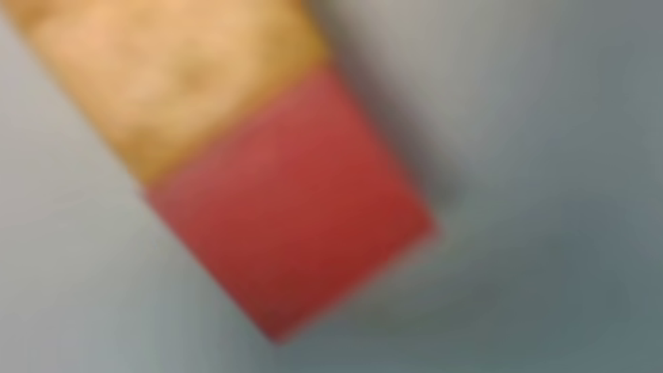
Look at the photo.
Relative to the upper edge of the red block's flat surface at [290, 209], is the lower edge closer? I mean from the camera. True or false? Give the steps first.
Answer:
Normal (right, down, forward): (0.01, 0.23, -0.97)
Result: False
